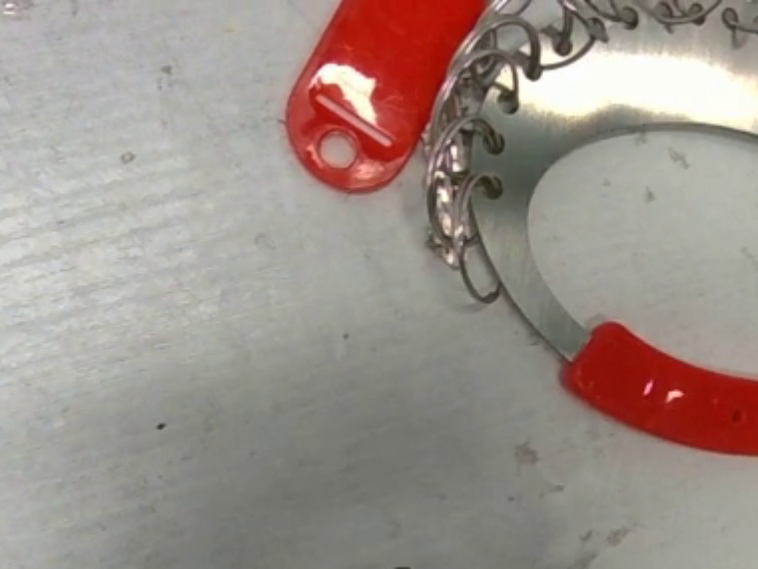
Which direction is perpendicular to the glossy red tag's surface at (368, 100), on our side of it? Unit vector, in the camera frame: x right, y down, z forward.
(0.19, -0.06, -0.98)
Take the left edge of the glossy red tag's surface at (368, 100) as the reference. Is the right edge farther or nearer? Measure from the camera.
farther
